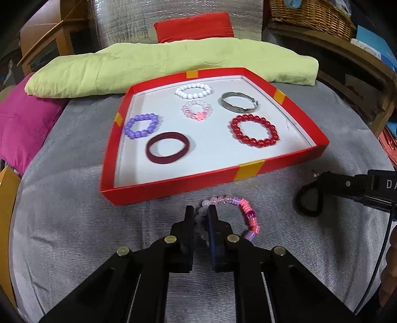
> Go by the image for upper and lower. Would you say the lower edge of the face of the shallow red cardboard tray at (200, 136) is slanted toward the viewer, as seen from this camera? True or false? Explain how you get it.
Normal (right, down, forward): (-0.06, -0.63, -0.77)
Result: true
